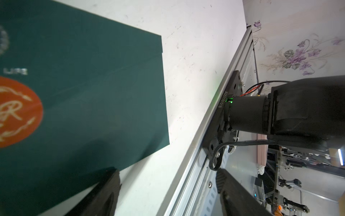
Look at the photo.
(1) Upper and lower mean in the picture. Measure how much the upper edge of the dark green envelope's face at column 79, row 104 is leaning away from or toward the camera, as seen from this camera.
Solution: 2 degrees toward the camera
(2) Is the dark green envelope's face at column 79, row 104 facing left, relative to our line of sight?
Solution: no
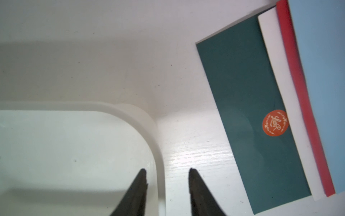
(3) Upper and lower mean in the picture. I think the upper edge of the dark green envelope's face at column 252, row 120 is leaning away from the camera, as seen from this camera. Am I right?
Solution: no
